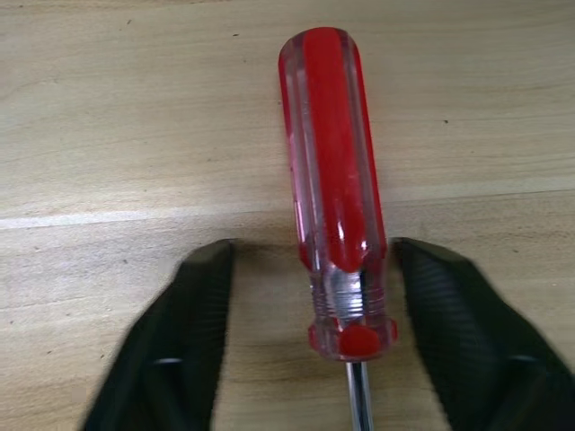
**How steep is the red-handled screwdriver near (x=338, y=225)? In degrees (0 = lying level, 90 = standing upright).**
3°

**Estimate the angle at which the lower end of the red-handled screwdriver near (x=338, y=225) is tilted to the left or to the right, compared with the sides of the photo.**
right by 8°

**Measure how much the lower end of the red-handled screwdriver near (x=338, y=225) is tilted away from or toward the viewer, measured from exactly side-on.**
toward by 1°

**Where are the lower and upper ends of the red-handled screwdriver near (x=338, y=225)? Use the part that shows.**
(x=366, y=429) and (x=311, y=29)

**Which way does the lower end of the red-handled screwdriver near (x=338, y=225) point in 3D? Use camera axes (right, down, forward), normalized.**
[0.13, 0.99, -0.05]

